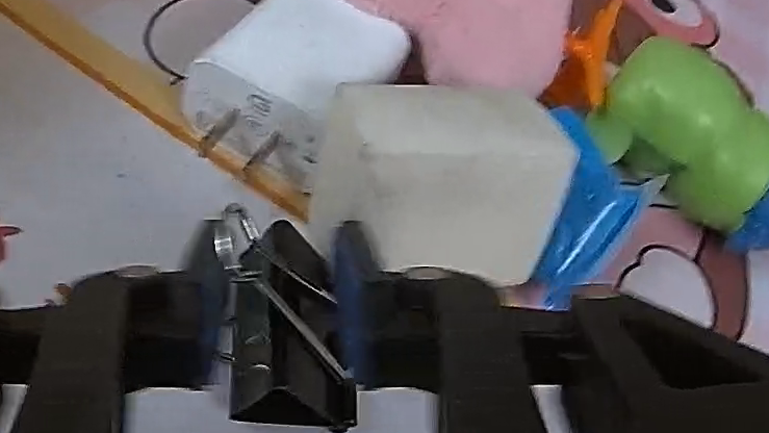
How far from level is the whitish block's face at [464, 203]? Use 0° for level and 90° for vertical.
70°
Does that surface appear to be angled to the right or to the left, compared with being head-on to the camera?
right
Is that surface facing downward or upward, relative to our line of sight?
down
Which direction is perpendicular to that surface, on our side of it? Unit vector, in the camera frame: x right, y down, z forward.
x=0.29, y=0.55, z=-0.78
